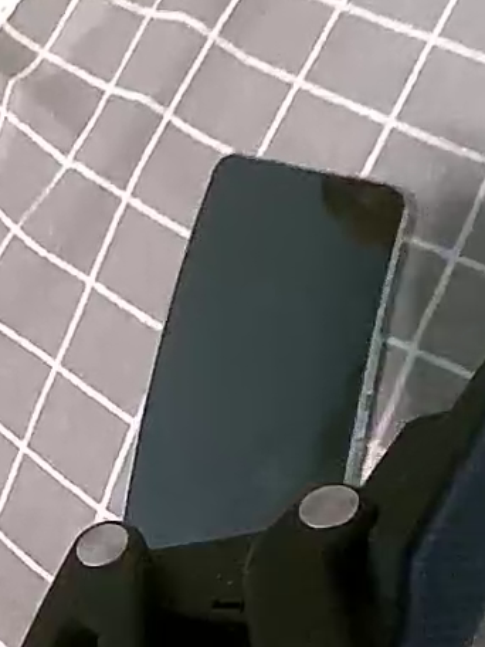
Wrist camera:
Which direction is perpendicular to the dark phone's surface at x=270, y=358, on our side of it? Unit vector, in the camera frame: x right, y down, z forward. [-0.43, -0.26, -0.87]
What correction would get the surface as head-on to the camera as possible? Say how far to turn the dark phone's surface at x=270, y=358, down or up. Turn it down by 14°
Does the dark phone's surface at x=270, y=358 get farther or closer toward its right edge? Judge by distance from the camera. Closer
